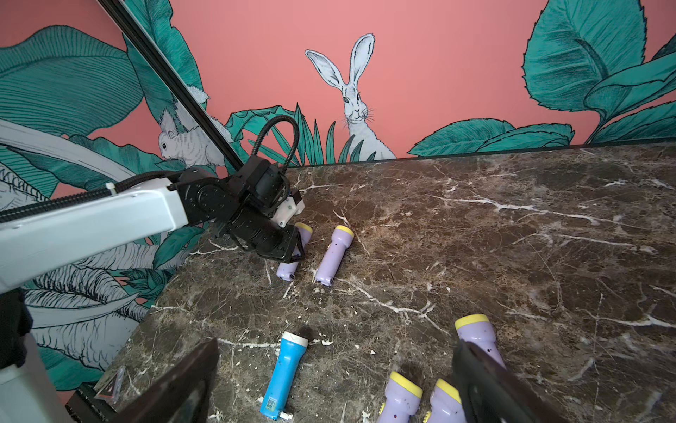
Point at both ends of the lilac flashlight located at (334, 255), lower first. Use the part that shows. (322, 284) and (346, 227)
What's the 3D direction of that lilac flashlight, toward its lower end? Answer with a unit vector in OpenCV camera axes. (-0.41, 0.82, -0.41)
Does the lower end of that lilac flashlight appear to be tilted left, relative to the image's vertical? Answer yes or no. Yes.
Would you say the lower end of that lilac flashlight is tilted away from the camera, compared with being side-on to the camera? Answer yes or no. No.
